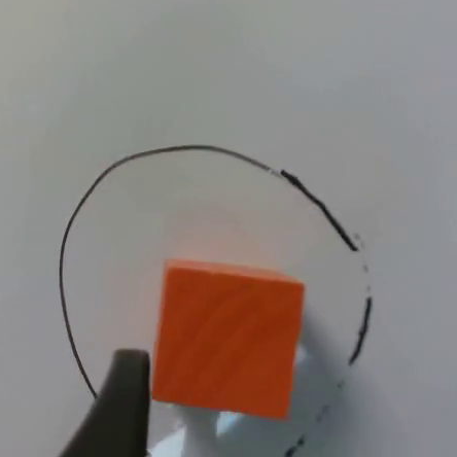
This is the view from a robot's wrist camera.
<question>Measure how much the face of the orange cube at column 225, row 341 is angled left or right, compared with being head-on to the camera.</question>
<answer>5° right</answer>
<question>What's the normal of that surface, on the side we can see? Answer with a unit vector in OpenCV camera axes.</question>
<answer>[0.08, 0.06, -0.99]</answer>
